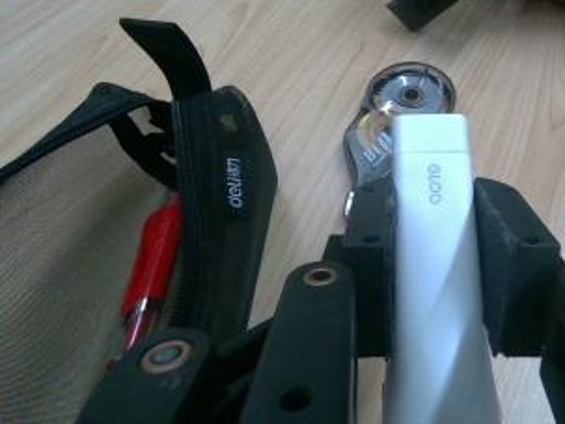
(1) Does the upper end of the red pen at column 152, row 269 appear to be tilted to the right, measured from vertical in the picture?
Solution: yes
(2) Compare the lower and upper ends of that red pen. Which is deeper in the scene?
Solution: the upper end
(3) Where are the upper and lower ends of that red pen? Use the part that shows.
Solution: column 173, row 194 and column 129, row 352
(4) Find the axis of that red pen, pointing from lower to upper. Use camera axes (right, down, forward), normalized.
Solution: x=0.11, y=-0.89, z=0.44
